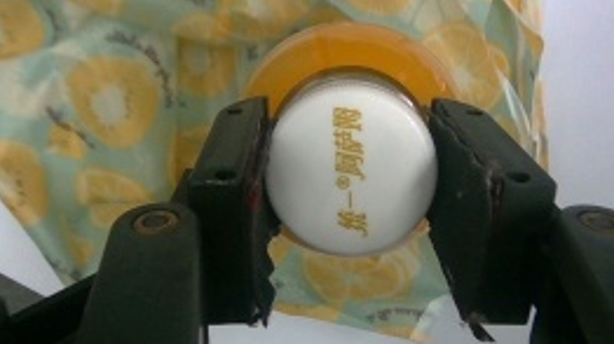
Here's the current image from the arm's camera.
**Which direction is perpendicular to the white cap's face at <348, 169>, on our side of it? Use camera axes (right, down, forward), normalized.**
[-0.08, 0.27, -0.96]

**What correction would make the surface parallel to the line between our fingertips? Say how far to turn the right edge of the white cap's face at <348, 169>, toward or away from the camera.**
turn it away from the camera by 5 degrees

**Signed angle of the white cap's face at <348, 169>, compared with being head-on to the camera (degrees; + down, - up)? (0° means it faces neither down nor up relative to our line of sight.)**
15

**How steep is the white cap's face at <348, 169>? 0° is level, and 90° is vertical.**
7 degrees

